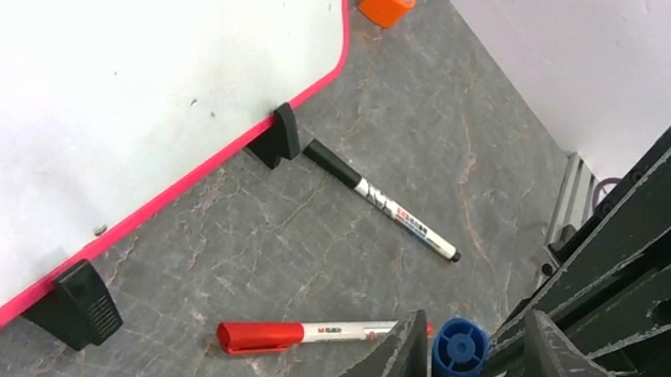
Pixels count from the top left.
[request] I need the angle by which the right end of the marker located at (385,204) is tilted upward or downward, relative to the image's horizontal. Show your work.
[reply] Ends: right (459,260); left (307,145)
Result: Downward by 37 deg.
